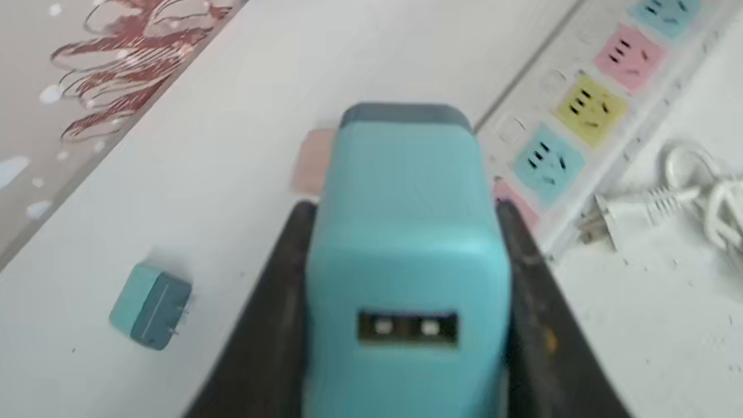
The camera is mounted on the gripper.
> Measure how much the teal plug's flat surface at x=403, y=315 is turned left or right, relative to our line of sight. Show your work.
Normal (right, down, forward): (-0.07, 0.43, -0.90)
Result: 1 degree left
